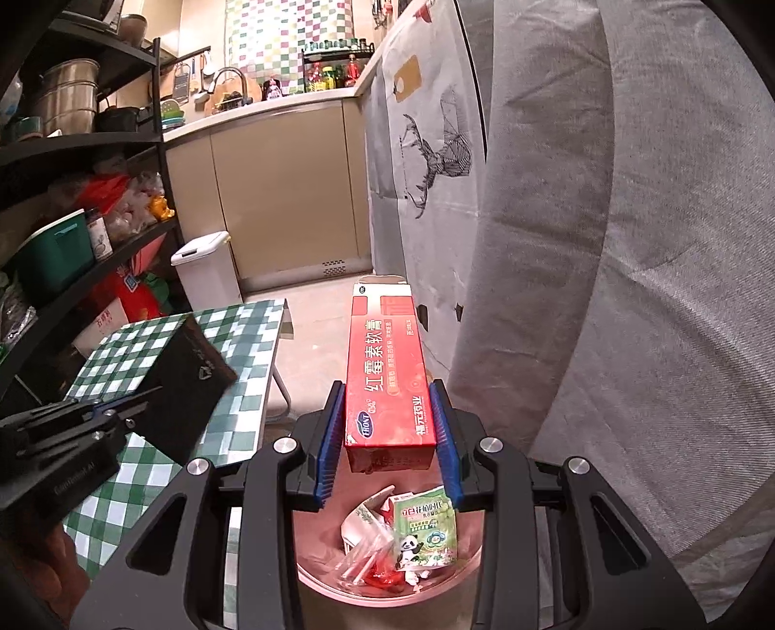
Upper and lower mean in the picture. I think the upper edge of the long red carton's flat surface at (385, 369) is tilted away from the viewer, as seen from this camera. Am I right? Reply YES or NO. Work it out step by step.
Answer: Normal (right, down, forward): [0.00, -0.78, -0.62]
Result: YES
